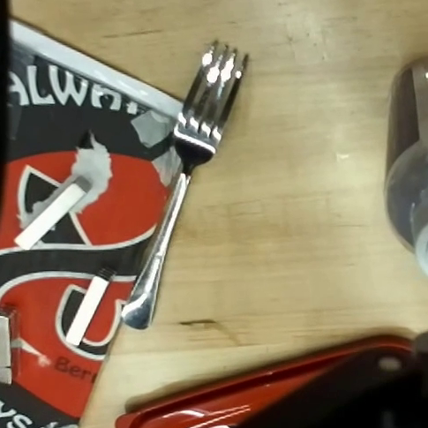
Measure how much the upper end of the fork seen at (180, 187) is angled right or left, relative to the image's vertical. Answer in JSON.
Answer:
{"direction": "right", "degrees": 18}
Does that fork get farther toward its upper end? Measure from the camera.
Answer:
no
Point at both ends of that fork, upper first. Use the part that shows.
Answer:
(227, 45) and (133, 328)
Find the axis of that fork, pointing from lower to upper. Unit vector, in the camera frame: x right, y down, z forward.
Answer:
[0.30, -0.81, -0.50]
